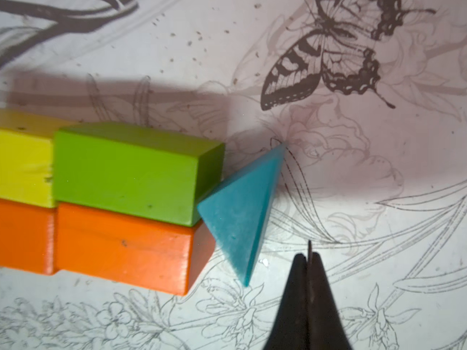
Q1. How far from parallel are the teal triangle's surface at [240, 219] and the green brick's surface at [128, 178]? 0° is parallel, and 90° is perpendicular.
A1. 4 degrees

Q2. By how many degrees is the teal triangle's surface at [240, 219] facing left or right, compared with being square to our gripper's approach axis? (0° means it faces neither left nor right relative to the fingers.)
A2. left by 2 degrees

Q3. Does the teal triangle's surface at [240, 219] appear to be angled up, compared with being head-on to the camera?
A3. nope

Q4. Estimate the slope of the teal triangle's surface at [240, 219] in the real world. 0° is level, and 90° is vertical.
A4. 4 degrees

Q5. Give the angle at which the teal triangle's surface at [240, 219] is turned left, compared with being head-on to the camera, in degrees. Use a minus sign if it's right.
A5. 18

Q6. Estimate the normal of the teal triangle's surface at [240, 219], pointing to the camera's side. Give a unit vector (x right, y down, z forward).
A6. [-0.32, 0.23, -0.92]

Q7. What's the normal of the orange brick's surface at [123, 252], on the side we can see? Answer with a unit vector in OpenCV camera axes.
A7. [-0.32, 0.29, -0.90]

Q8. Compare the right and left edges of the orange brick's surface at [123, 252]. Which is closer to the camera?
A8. right

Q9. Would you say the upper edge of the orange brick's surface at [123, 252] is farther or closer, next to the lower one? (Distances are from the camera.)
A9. closer

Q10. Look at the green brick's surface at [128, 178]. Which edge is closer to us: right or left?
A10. right

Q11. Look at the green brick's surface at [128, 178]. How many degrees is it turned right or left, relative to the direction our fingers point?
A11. left by 2 degrees

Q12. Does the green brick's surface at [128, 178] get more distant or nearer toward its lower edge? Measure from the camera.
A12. more distant

